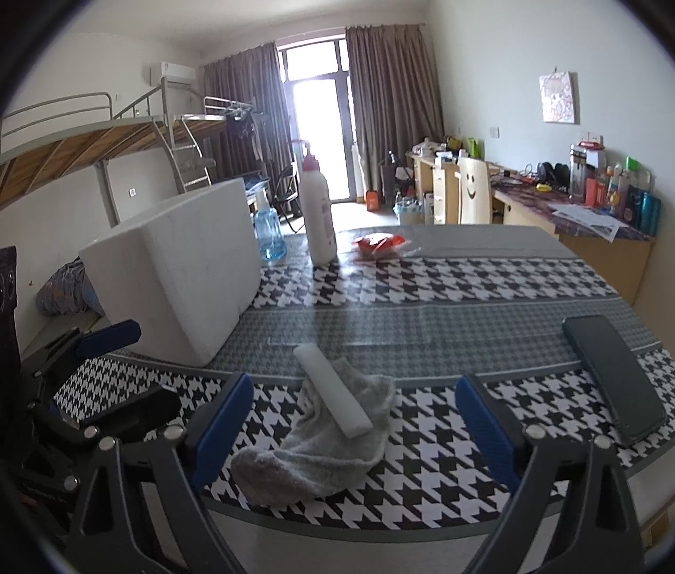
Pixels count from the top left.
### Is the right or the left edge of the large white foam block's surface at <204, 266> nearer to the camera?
left

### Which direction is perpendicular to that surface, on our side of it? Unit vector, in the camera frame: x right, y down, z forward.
[0.97, 0.00, -0.23]

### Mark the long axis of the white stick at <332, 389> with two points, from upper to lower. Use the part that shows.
<303, 342> and <362, 435>

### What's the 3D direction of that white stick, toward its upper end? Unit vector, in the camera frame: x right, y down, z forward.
[-0.43, -0.42, 0.80]

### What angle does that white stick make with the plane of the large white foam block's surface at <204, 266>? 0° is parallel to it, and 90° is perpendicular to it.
37°

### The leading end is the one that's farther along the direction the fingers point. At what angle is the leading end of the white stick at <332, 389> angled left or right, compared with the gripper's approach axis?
29° left

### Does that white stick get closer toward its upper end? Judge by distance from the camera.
no

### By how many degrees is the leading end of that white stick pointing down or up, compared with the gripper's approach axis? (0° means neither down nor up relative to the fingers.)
17° up

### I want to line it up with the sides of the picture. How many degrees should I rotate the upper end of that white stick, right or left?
turn it 32° right

